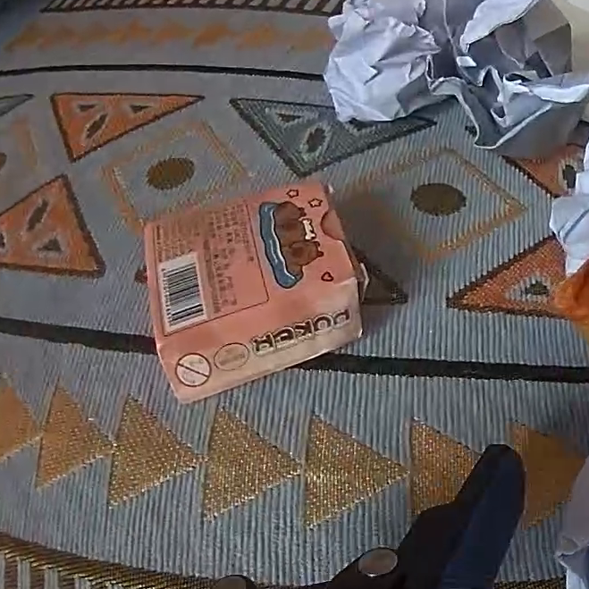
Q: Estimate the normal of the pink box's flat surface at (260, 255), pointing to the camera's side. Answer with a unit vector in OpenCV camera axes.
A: x=-0.09, y=-0.60, z=-0.80
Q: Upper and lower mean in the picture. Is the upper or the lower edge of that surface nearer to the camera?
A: Lower.
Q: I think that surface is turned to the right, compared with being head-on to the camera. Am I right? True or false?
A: False.
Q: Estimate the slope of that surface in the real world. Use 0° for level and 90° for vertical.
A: 1 deg.
